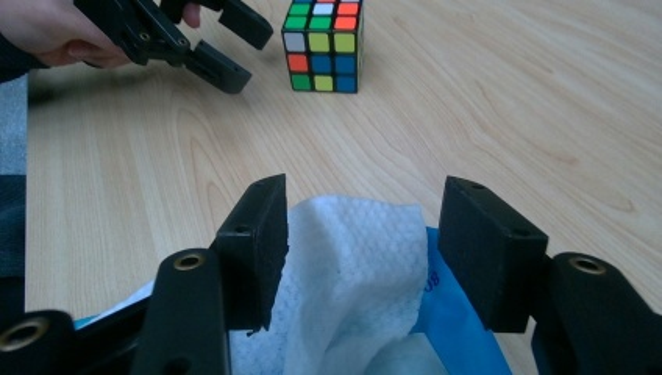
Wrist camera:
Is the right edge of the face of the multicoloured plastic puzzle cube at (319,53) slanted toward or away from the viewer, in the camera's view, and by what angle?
toward by 12°

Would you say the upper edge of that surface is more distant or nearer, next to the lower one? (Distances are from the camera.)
nearer

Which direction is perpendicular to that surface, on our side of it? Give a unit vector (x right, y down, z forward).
[-0.15, 0.82, -0.55]

